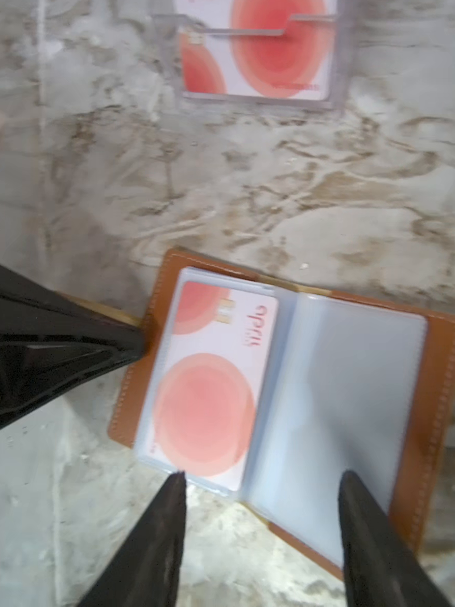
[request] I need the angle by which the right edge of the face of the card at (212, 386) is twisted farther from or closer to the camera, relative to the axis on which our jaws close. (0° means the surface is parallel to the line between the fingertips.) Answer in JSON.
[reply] {"direction": "closer", "degrees": 17}
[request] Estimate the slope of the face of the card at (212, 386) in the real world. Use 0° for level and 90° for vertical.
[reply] 2°
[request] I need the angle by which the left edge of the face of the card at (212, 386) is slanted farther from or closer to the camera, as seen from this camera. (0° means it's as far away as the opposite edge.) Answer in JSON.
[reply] {"direction": "farther", "degrees": 24}
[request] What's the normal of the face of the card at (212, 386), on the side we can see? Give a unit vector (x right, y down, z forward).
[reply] x=-0.37, y=-0.18, z=-0.91
